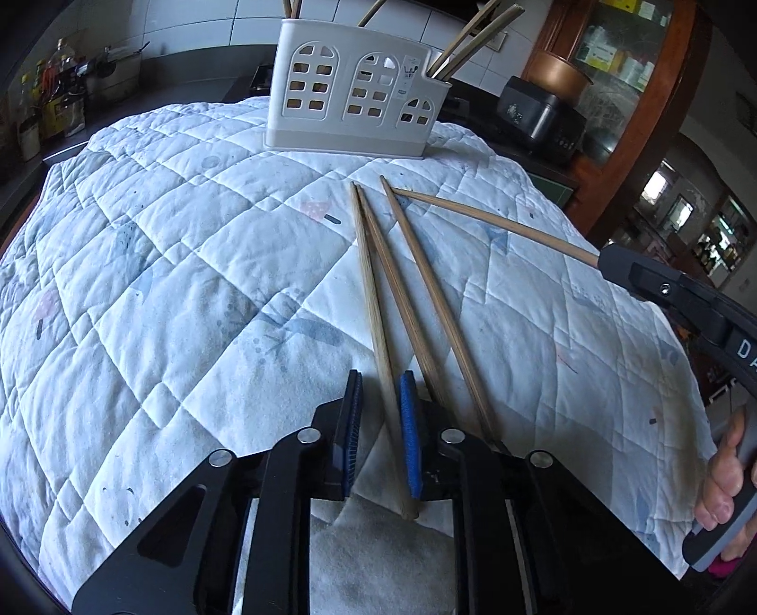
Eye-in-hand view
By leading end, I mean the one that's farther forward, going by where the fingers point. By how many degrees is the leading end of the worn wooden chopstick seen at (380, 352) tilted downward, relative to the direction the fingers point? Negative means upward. -37
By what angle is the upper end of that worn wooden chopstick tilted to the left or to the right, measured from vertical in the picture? 10 deg left
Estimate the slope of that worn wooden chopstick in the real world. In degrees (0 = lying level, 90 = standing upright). 0 deg
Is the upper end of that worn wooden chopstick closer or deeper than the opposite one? Deeper
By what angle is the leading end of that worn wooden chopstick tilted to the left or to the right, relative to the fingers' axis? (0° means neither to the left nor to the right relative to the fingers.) 10 deg left
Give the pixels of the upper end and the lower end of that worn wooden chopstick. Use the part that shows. (353, 183) and (410, 520)
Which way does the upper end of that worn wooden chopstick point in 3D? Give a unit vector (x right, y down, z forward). [-0.14, -0.79, 0.60]
